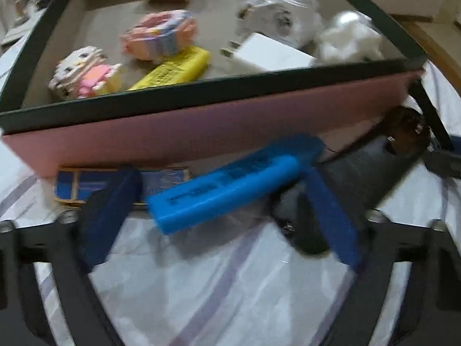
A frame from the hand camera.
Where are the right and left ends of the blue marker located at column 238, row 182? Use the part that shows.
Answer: column 320, row 138 and column 152, row 218
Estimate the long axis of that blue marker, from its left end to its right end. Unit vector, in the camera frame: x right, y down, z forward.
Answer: [0.83, -0.38, 0.41]
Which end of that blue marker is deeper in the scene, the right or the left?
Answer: right
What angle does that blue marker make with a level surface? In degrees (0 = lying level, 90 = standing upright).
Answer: 8°
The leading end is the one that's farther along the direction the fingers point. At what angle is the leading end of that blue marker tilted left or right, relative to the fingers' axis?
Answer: right by 59°
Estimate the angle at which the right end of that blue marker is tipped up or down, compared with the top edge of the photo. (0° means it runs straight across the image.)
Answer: up by 26°
